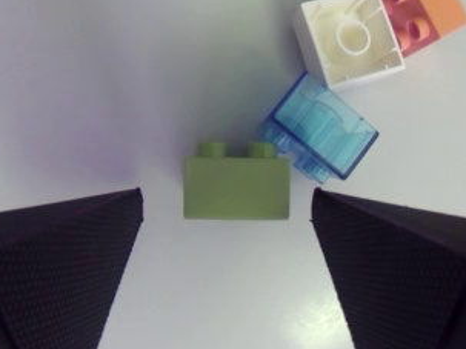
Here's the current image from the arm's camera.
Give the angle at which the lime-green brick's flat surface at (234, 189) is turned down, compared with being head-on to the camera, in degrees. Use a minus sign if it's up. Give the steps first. Normal (right, down, forward): [0.01, 0.07, -1.00]
Result: 6
